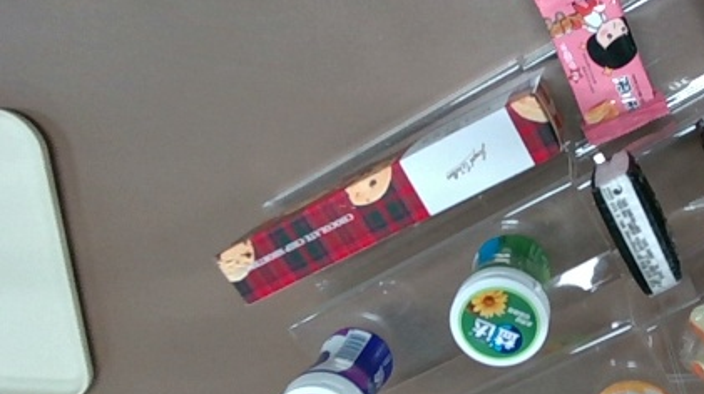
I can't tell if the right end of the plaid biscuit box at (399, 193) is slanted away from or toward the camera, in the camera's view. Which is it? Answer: toward
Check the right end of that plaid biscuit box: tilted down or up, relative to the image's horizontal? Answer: up
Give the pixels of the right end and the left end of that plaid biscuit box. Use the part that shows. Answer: (555, 110) and (228, 283)
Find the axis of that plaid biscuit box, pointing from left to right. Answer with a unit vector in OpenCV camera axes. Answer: [0.79, -0.45, -0.41]
